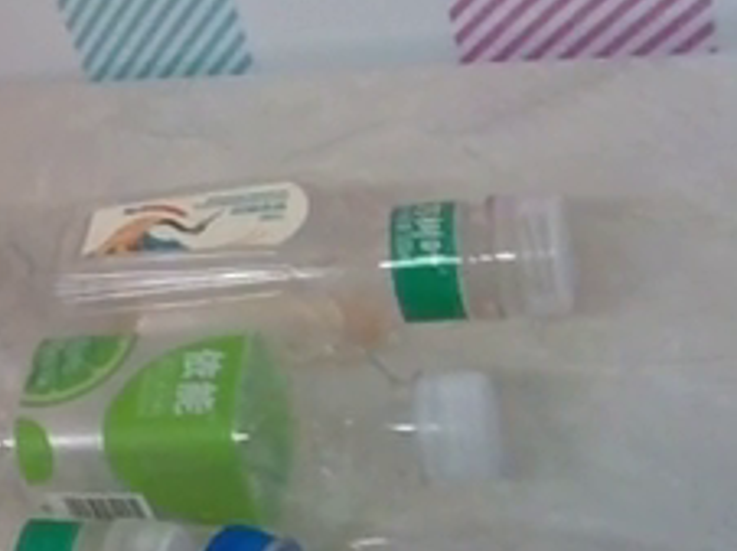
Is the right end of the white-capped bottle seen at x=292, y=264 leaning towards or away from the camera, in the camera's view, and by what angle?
Towards the camera by 5 deg
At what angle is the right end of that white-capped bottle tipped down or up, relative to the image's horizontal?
0 deg
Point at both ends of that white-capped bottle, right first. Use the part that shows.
x=571, y=264 and x=50, y=265
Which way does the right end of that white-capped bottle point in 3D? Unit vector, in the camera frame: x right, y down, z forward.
[1.00, 0.00, -0.03]
